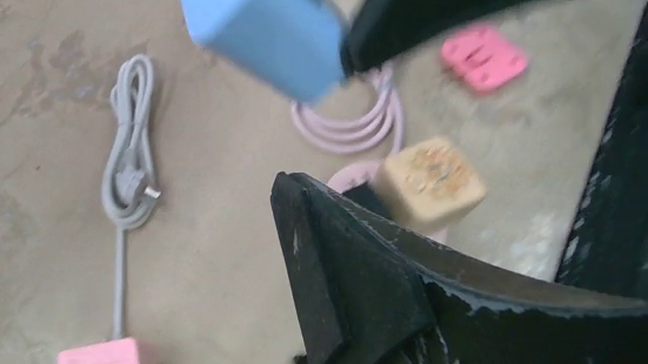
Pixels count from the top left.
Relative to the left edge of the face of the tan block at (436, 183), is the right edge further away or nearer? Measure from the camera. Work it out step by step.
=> Normal (right, down, forward): x=0.10, y=-0.37, z=-0.92
Result: Further away
